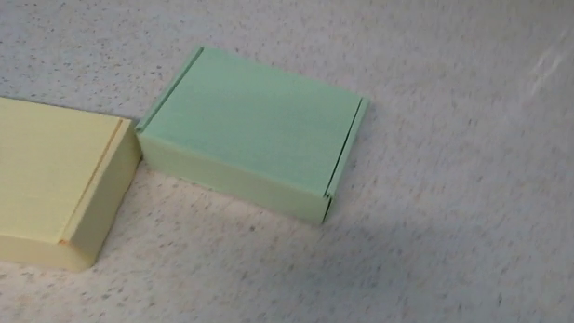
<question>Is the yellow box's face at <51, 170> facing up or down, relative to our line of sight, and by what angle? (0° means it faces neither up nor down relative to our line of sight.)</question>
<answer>36° up</answer>
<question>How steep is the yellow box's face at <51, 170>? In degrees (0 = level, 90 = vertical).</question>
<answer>0°</answer>
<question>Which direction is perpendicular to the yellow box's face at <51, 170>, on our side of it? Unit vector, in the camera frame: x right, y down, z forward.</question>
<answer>(0.06, -0.57, -0.82)</answer>
